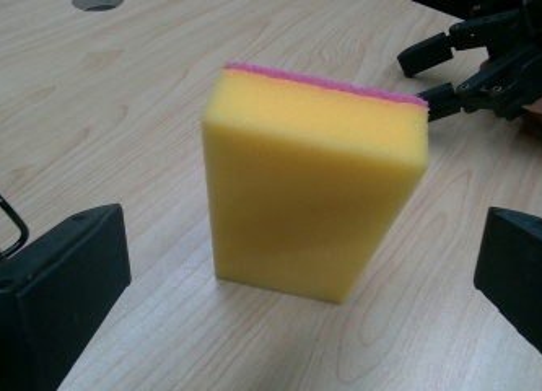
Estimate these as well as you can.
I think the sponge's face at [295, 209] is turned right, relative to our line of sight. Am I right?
no
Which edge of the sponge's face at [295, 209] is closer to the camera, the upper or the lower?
the upper edge
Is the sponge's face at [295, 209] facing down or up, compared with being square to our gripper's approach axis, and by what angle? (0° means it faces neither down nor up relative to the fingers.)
down by 34 degrees
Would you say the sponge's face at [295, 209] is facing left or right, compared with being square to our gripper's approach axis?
left
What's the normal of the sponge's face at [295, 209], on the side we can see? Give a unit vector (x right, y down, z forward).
x=-0.18, y=0.77, z=-0.62
